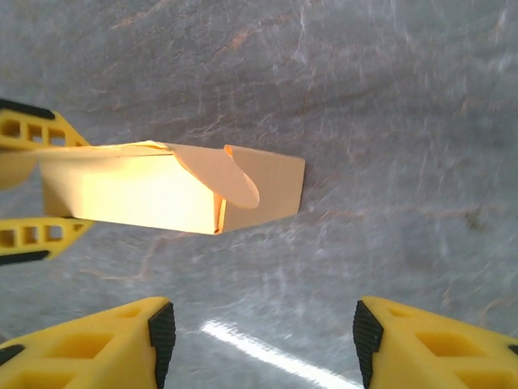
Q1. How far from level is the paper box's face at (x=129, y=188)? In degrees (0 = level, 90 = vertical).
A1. 17°

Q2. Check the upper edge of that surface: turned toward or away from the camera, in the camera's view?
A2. toward

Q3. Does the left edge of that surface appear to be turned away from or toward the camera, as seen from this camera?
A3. away

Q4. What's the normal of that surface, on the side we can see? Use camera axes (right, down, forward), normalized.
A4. [-0.46, 0.18, -0.87]

